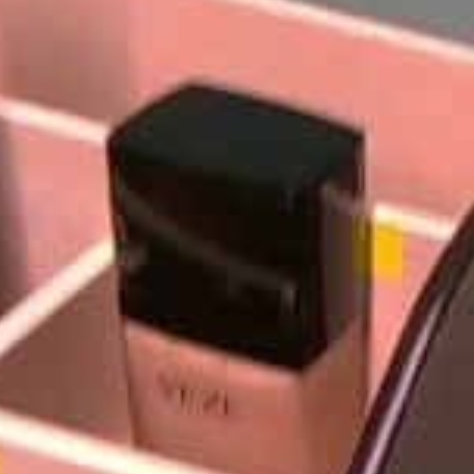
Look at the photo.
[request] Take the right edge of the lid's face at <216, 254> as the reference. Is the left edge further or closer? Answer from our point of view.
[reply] Further
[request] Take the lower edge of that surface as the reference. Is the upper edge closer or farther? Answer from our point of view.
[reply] Closer
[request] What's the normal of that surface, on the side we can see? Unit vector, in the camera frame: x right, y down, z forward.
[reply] (-0.49, 0.50, -0.72)
